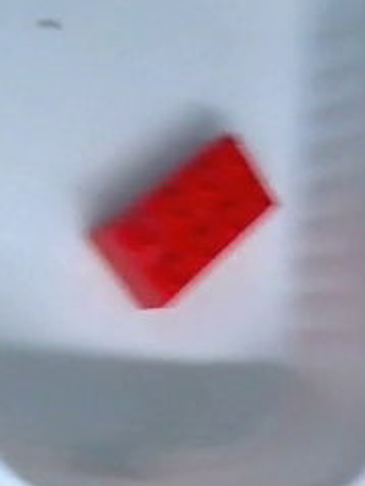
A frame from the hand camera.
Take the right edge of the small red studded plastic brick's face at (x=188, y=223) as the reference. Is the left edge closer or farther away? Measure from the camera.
closer
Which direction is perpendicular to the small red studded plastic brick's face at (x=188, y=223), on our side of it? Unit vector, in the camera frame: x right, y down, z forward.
[0.48, -0.14, -0.86]
